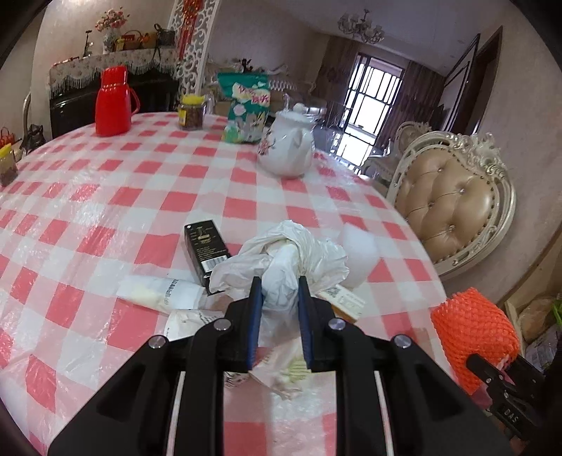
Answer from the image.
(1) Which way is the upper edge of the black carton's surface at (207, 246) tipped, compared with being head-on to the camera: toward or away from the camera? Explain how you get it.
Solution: Normal (right, down, forward): [0.22, -0.74, -0.63]
Result: away from the camera
